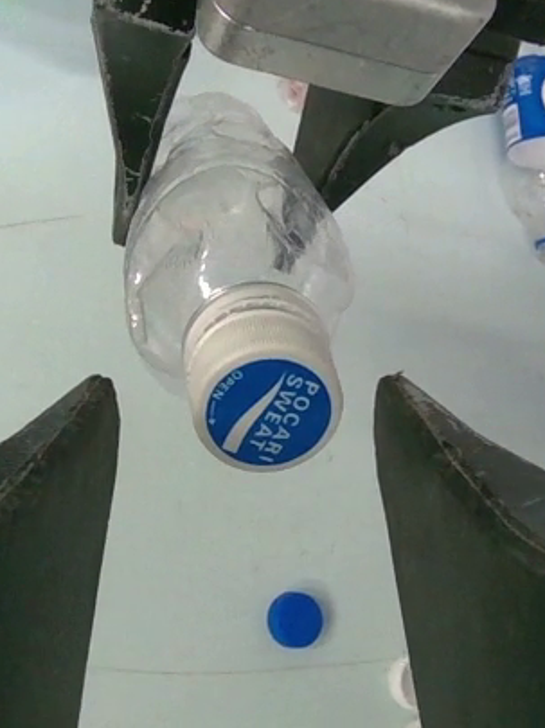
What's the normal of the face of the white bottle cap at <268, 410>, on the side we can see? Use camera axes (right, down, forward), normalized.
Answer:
[0.11, 0.47, -0.88]
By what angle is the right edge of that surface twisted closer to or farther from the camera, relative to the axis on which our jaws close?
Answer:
5° farther
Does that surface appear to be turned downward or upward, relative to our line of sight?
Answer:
down
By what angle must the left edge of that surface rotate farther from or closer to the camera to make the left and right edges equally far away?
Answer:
turn it 7° farther from the camera
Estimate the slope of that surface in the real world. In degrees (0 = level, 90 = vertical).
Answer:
46°
